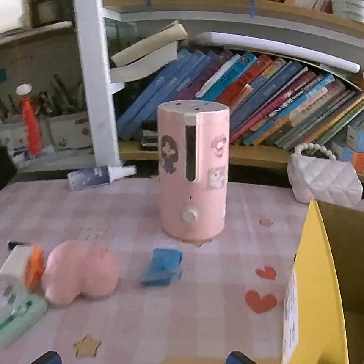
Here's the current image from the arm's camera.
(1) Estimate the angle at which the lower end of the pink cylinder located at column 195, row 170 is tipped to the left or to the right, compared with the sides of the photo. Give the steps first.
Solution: Ends: lower column 194, row 240; upper column 194, row 100
Result: 0°.
